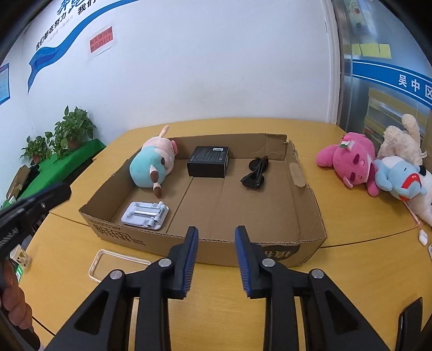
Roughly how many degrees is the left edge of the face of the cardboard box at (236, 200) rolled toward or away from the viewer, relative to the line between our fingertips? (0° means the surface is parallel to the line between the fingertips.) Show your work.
Normal (right, down, forward): x=-0.10, y=-0.81, z=-0.58
Line between the fingertips: x=1.00, y=0.00, z=0.00
Result: 6 deg away

